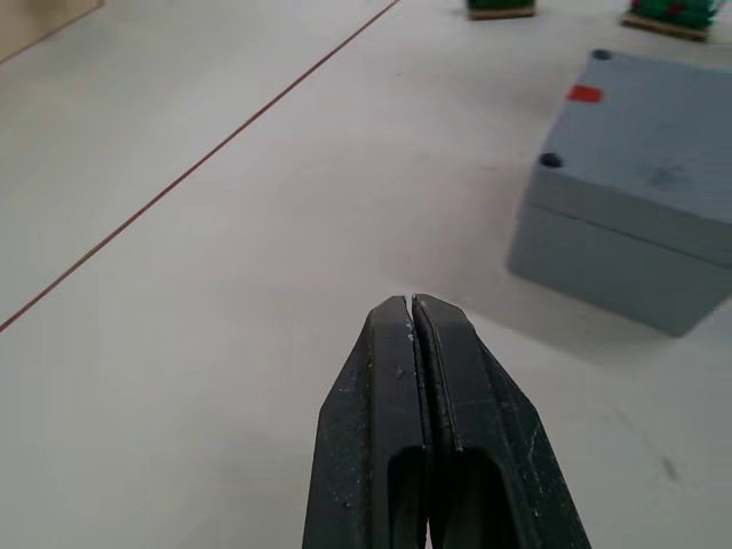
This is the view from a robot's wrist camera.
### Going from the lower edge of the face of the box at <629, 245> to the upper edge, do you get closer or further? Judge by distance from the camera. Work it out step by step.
Normal (right, down, forward): [-0.47, 0.71, -0.53]
Result: Closer.

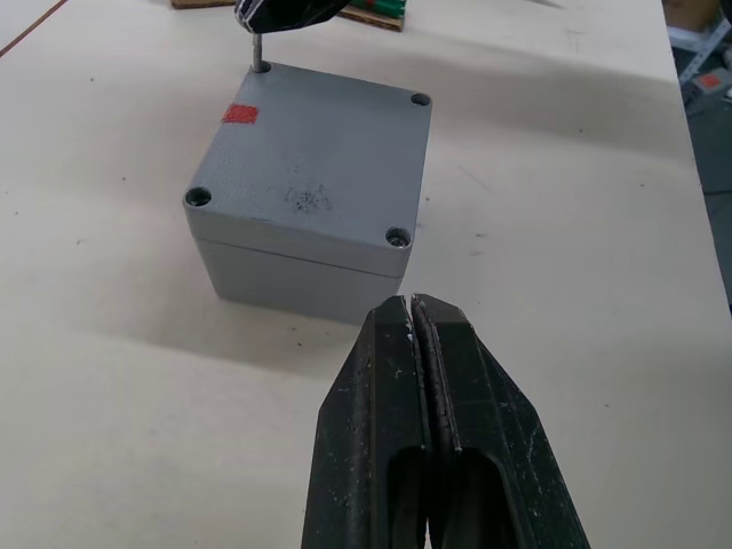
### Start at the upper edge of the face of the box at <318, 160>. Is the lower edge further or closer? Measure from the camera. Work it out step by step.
Normal (right, down, forward): [0.10, -0.52, -0.85]
Result: Closer.

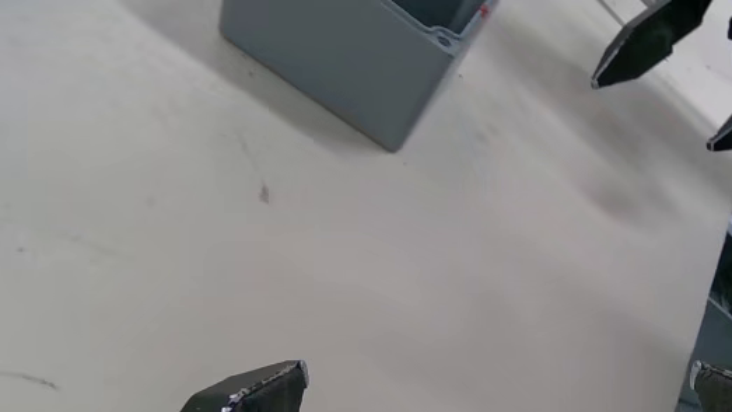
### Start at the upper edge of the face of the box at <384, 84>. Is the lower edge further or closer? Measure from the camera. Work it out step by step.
Normal (right, down, forward): [-0.30, 0.55, -0.78]
Result: Further.

